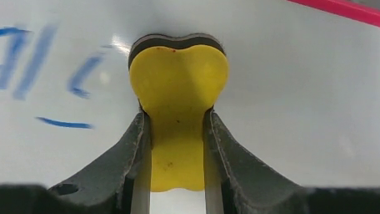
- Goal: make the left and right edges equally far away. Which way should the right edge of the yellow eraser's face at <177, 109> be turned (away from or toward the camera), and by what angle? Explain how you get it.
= Normal (right, down, forward): [0.04, 0.32, -0.94]
Result: turn it toward the camera by 1 degree
